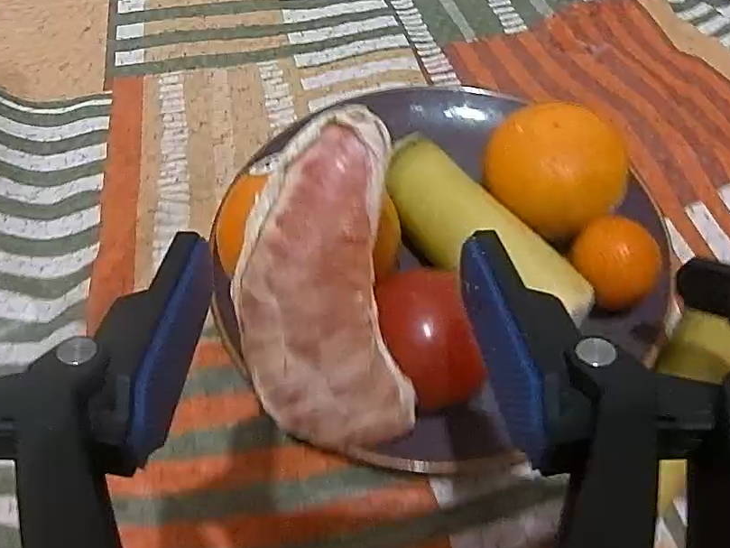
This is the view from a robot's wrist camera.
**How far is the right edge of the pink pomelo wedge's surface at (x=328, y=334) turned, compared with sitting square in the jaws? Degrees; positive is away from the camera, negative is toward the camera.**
4

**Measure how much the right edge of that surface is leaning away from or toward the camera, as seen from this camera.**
Away from the camera by 4 degrees.

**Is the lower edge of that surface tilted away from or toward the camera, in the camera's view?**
Away from the camera.

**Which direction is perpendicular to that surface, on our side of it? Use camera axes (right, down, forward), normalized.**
[0.13, 0.22, -0.97]

